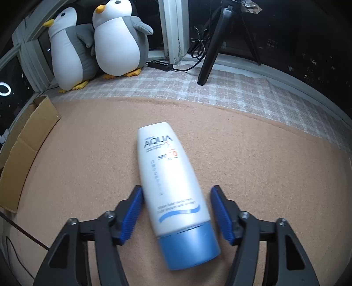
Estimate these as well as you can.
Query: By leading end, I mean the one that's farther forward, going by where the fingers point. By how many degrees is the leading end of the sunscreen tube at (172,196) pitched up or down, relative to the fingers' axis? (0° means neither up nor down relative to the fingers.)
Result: Up by 41 degrees.
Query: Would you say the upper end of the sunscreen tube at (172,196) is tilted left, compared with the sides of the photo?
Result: Yes.
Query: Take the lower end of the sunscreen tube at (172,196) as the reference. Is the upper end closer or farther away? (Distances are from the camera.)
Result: Farther away.
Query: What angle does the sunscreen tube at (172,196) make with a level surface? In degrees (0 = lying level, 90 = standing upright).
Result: 2 degrees.
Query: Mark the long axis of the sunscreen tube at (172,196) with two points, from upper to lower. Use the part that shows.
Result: (155,123) and (193,266)
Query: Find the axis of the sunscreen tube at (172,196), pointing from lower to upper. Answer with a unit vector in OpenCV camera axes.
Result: (-0.25, -0.76, 0.60)
